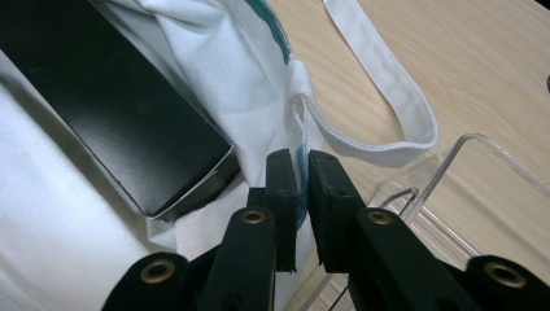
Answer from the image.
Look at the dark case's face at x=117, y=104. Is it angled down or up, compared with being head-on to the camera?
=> up
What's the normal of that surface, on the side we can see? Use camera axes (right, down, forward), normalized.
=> (0.10, -0.29, -0.95)
